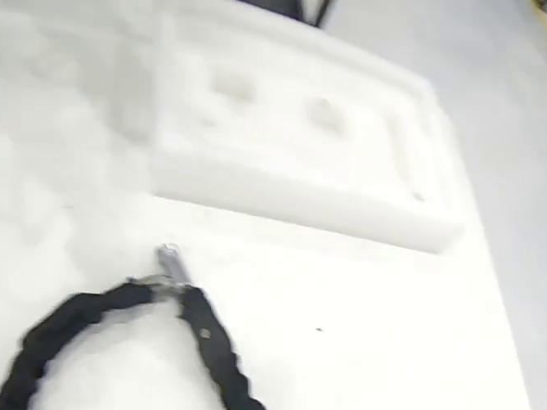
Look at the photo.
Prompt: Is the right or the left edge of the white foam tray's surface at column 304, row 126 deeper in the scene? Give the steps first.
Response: Normal (right, down, forward): [0.34, -0.65, -0.68]
Result: right

